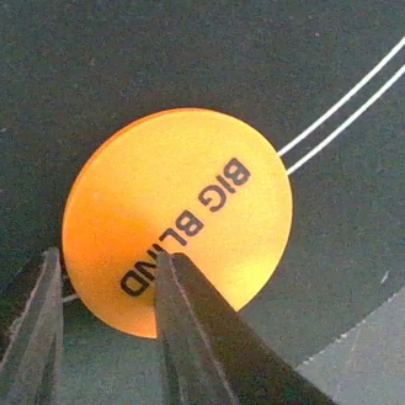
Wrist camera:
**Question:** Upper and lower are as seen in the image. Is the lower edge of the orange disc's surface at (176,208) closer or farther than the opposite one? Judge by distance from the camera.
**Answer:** Farther

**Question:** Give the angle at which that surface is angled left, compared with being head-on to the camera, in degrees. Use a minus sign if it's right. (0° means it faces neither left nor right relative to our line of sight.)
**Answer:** -24

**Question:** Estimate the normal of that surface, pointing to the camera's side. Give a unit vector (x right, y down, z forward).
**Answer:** x=0.43, y=0.35, z=-0.83

